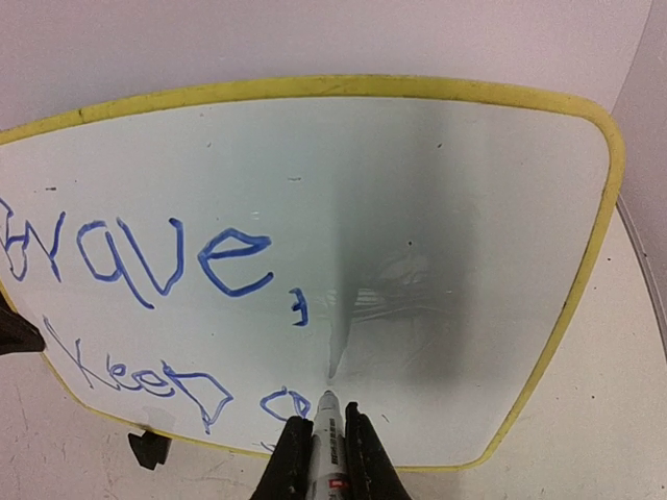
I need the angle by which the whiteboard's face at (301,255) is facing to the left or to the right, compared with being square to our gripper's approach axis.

left by 7 degrees

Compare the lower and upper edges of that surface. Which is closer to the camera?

upper

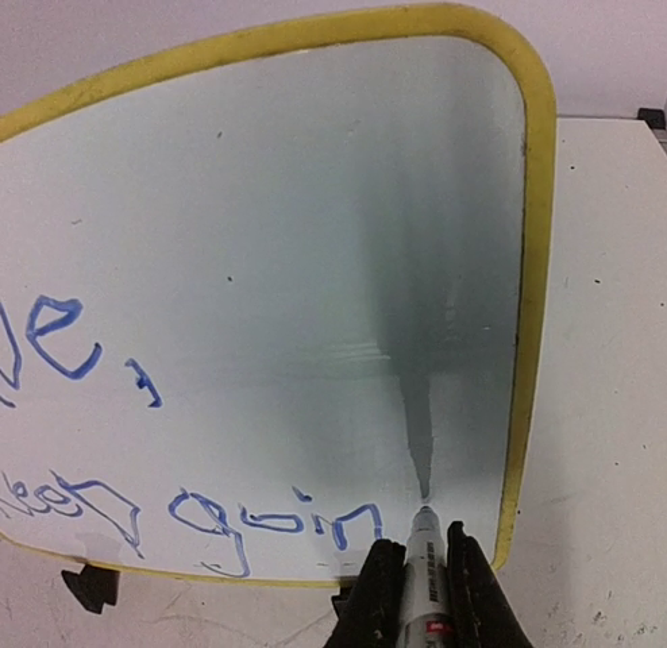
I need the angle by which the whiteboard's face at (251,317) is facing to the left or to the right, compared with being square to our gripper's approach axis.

right by 3 degrees

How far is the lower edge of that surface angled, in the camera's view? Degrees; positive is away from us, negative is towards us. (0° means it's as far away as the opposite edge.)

37

